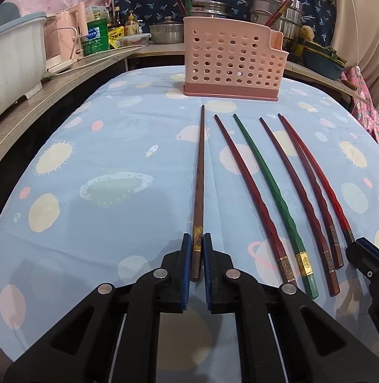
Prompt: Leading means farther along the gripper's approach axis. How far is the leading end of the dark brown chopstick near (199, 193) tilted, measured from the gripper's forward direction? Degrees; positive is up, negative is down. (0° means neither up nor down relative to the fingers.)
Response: 36

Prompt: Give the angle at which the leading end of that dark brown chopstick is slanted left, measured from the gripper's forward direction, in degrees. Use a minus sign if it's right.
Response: -3

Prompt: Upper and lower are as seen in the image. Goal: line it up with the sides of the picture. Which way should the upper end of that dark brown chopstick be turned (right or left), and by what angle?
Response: Turn it left by 2 deg.

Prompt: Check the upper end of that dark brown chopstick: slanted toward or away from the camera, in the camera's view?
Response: Away.

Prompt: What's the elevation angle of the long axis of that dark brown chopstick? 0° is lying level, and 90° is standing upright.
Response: 1 deg.

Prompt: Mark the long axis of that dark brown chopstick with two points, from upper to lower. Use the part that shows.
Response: (202, 105) and (195, 281)

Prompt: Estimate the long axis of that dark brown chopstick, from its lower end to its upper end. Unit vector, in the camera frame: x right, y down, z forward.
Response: x=0.07, y=-0.78, z=0.62

